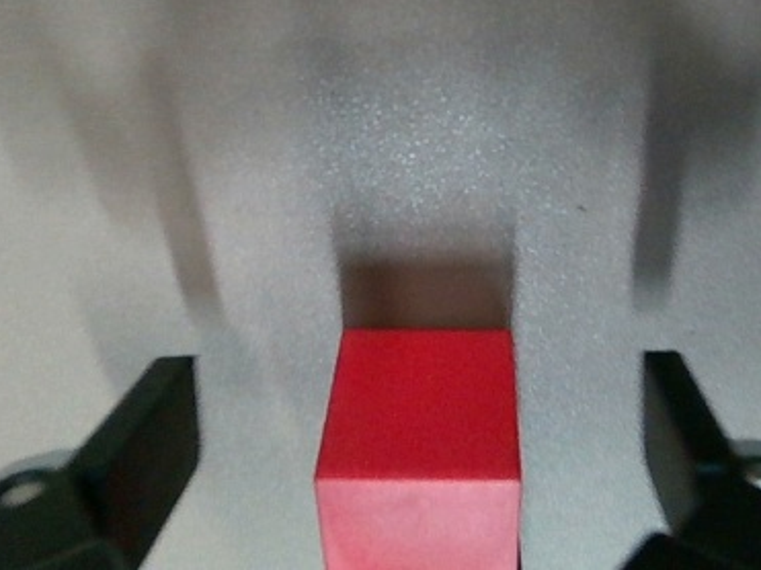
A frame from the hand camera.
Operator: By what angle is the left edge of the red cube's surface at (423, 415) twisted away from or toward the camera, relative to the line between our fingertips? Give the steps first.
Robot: Normal (right, down, forward): [-0.06, -0.76, -0.64]
Line between the fingertips: [0.99, 0.00, -0.11]
Result: 0 degrees
